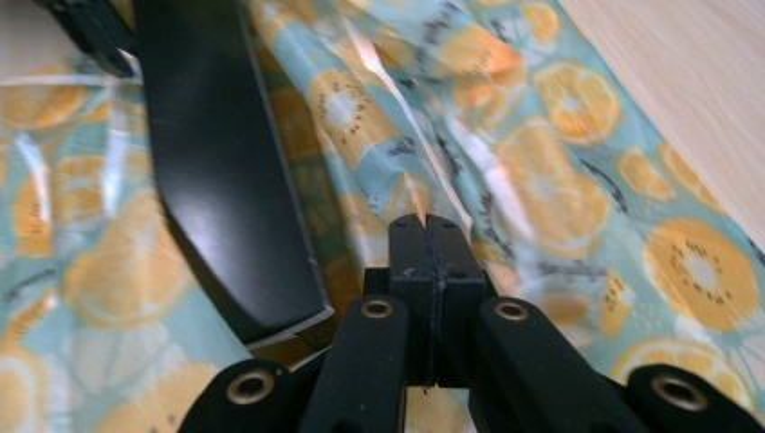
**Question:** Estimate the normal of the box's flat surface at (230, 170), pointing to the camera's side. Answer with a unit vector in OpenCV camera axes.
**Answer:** x=-0.01, y=-0.42, z=-0.91

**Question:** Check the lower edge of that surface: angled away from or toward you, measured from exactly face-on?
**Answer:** toward me

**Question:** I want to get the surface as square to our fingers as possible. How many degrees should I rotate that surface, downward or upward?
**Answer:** turn it 43° downward

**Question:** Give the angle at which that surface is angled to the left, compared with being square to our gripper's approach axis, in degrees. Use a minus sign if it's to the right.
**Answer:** 2

